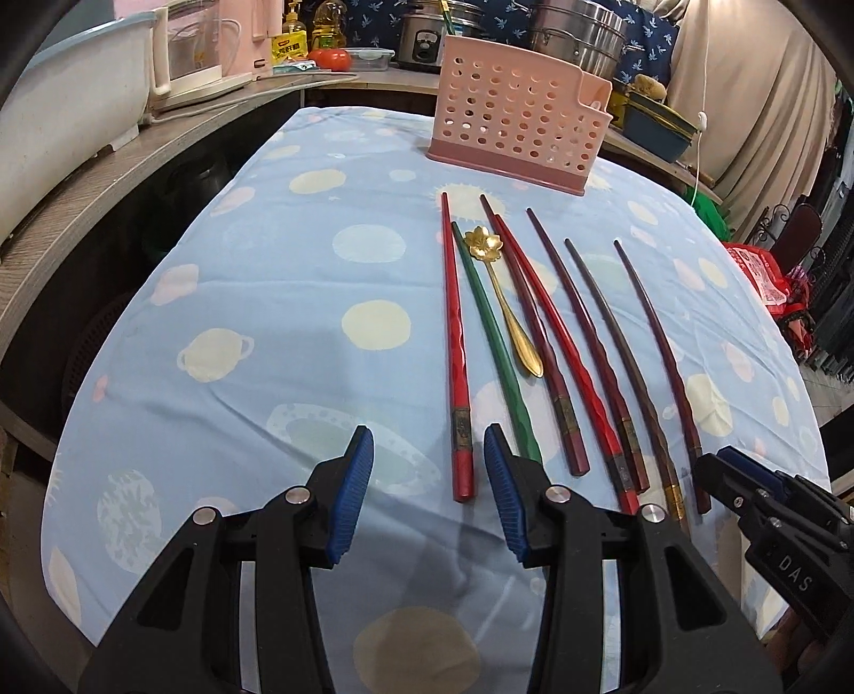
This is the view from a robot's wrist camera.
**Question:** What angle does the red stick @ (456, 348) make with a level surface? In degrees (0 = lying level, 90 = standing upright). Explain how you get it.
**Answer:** Ends: upper (444, 193); lower (463, 503)
Axis, lower to upper (right, down, forward): x=0.00, y=-0.80, z=0.60
Up: x=0.12, y=-0.59, z=-0.80
Result: 1 degree

